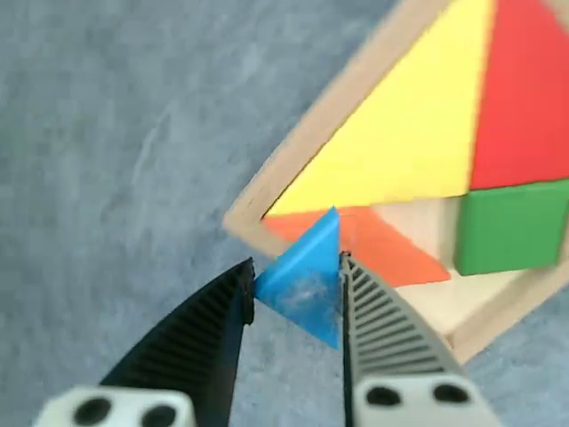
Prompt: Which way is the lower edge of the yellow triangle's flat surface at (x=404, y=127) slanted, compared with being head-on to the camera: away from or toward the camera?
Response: away

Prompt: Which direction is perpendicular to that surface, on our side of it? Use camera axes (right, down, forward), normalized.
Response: (0.01, 0.42, -0.91)

